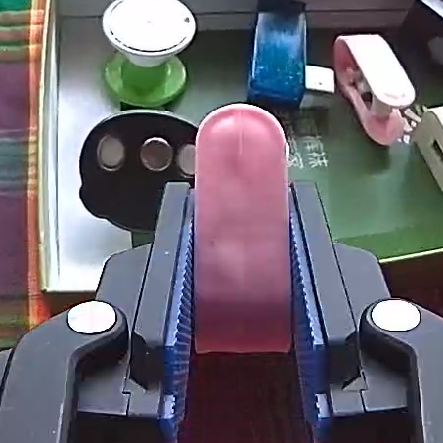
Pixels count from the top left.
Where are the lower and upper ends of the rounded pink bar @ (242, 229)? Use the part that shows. (247, 353) and (236, 103)
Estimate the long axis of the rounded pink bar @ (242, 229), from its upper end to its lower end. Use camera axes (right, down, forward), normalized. [0.03, 0.98, -0.18]
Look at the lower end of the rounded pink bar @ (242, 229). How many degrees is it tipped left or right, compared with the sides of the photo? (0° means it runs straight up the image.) 3° right
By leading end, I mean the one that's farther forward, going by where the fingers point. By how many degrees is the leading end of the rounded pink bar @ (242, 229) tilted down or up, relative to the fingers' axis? 47° up
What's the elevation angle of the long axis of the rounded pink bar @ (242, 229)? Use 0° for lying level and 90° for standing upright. 18°
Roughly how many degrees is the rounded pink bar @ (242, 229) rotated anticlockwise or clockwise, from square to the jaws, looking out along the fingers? 3° anticlockwise
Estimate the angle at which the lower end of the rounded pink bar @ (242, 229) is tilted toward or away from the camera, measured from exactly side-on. 10° toward the camera
